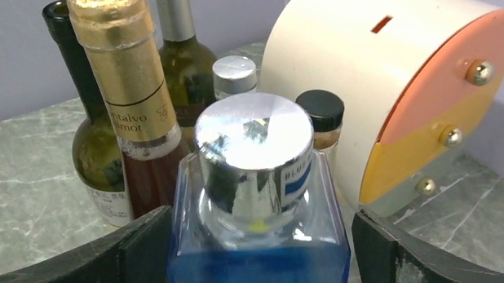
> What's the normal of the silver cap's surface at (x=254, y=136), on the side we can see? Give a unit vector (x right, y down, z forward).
x=-0.05, y=-0.66, z=-0.75
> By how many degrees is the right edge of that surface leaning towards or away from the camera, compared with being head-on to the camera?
3° towards.
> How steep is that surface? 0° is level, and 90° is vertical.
7°.
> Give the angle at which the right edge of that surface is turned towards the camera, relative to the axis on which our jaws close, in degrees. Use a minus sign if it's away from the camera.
-1
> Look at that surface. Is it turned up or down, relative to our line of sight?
Up.
